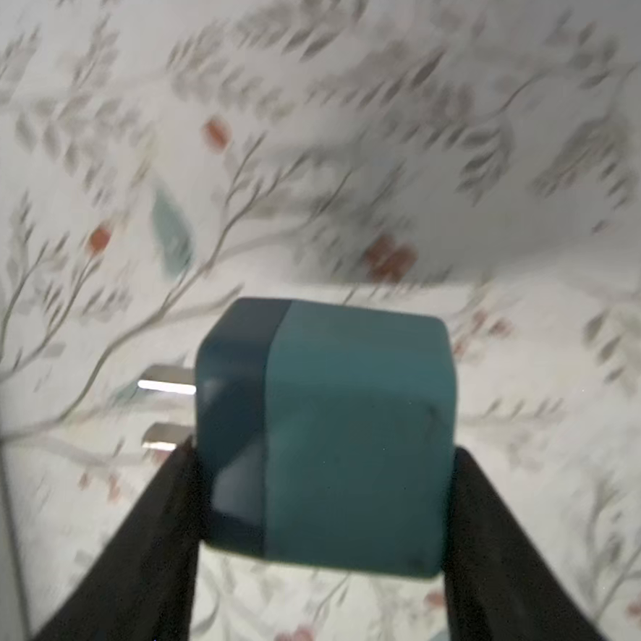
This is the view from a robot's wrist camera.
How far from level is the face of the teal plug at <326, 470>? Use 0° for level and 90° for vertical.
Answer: 2°
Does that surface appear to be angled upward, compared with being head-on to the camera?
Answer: no
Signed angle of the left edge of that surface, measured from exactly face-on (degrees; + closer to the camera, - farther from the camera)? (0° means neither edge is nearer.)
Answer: -5
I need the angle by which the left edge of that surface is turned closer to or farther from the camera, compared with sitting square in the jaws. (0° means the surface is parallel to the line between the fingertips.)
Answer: farther from the camera by 5°
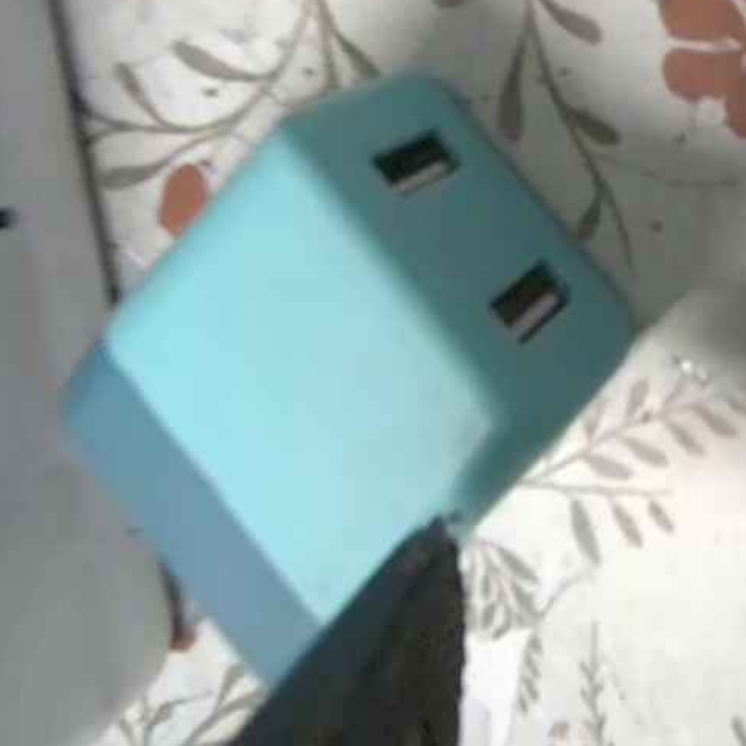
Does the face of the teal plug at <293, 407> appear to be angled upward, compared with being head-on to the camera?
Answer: no
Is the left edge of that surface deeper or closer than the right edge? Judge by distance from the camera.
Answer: deeper
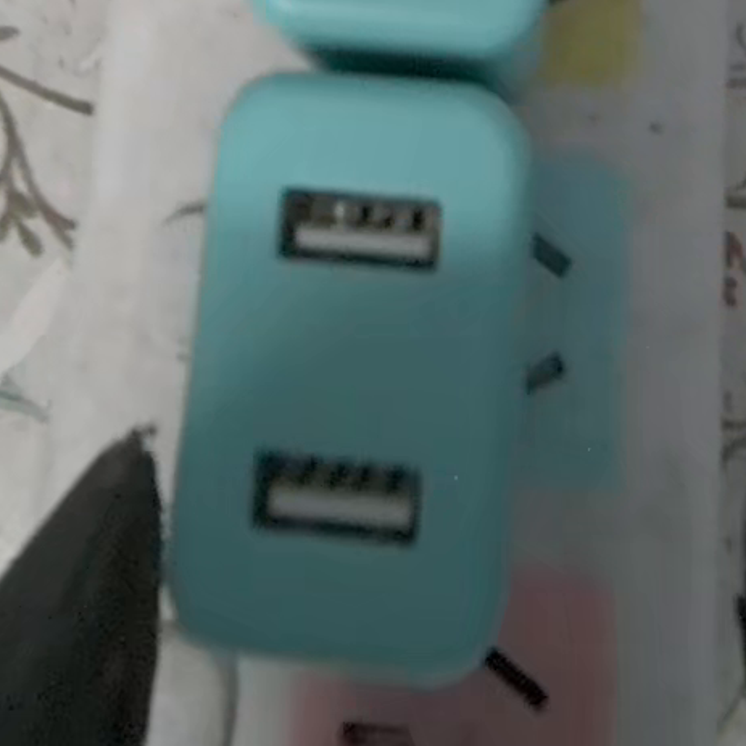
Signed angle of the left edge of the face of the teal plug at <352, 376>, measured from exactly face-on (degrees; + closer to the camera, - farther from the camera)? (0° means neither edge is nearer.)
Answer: -7
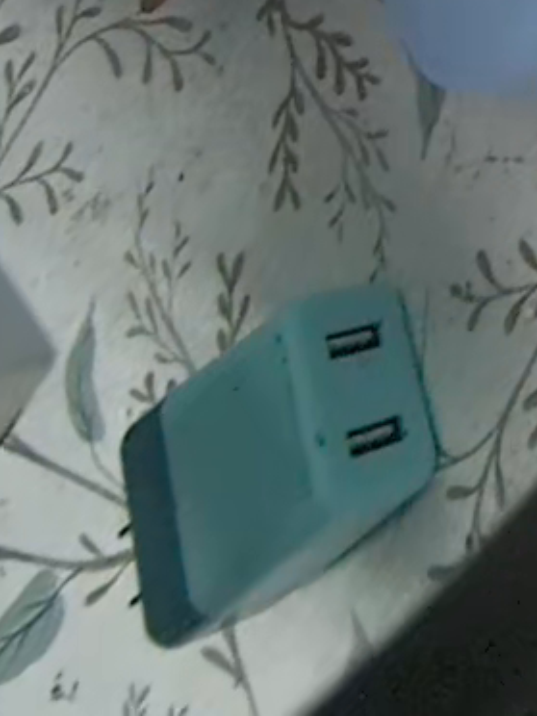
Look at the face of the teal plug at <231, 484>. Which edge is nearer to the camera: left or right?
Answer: the right edge
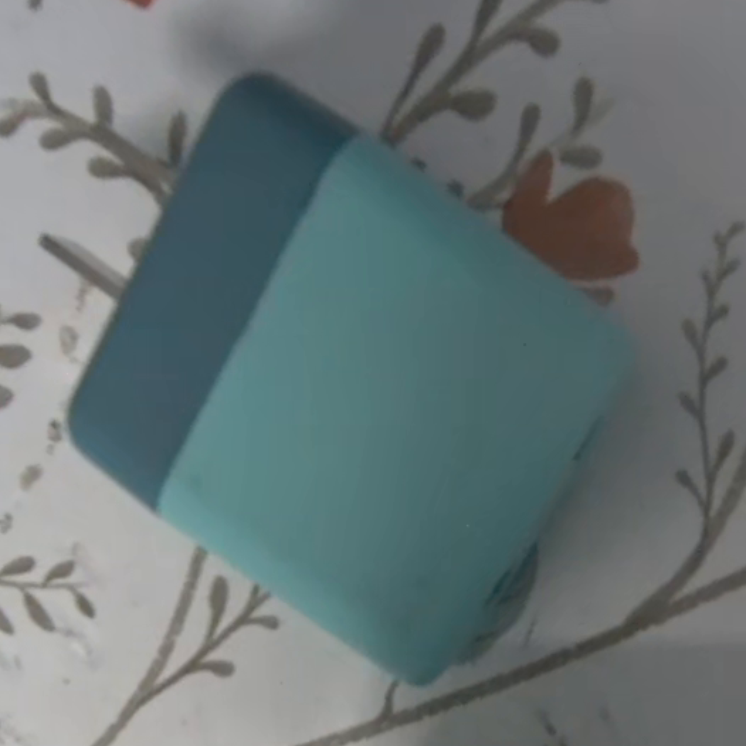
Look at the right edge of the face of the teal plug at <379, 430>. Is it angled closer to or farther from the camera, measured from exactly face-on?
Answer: closer to the camera
